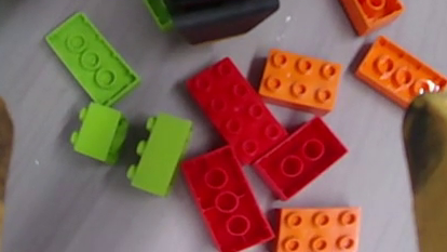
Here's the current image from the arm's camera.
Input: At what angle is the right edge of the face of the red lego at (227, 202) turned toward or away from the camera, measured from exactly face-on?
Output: 0°
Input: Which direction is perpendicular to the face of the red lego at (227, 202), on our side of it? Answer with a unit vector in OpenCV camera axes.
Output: x=0.00, y=-0.17, z=-0.99
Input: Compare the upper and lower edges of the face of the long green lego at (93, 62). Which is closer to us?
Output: the lower edge
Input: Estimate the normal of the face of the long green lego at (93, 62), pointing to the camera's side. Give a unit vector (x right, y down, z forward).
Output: x=0.07, y=-0.17, z=-0.98
